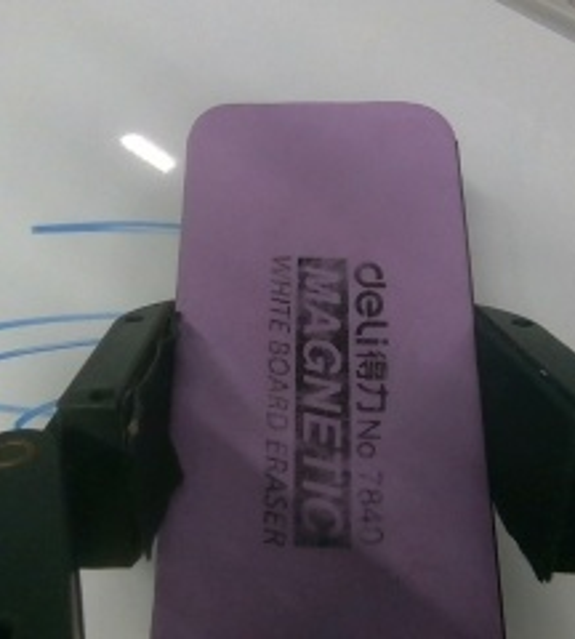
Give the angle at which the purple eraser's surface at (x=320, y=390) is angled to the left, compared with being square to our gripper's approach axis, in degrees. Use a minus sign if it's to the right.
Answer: 4
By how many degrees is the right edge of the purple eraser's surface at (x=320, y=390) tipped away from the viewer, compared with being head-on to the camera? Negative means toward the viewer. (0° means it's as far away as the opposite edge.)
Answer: 3
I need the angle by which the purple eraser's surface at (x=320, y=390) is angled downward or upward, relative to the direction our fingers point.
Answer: Upward by 33 deg
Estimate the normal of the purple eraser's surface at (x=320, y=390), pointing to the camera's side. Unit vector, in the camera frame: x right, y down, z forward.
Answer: [-0.01, -0.25, -0.97]
